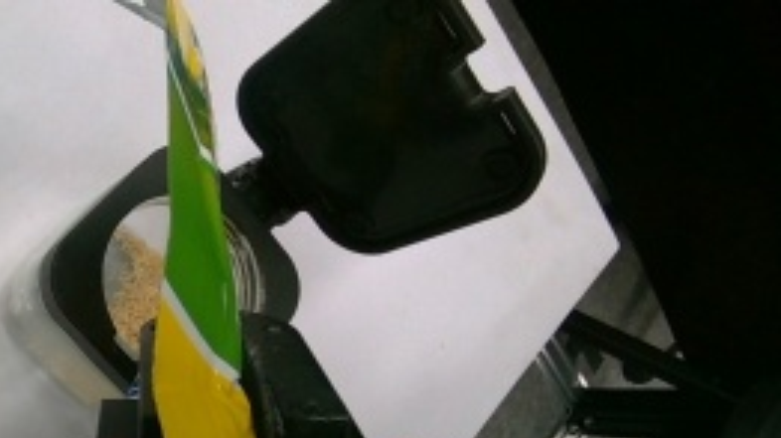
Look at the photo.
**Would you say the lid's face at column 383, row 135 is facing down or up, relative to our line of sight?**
down

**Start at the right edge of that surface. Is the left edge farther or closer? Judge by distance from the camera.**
farther

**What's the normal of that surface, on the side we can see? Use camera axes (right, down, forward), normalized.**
[-0.37, 0.56, -0.75]

